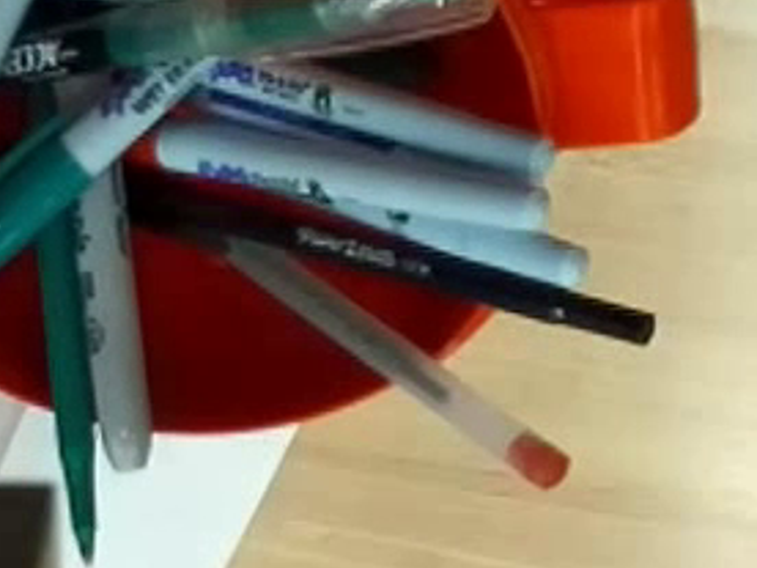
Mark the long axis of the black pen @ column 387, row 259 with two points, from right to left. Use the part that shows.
column 655, row 326 and column 124, row 194
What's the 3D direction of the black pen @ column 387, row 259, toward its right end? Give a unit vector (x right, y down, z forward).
[0.85, 0.22, -0.48]
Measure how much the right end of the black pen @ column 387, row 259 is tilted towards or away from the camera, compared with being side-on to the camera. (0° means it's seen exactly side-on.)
towards the camera by 29°
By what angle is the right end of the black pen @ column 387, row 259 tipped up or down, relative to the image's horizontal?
down by 14°
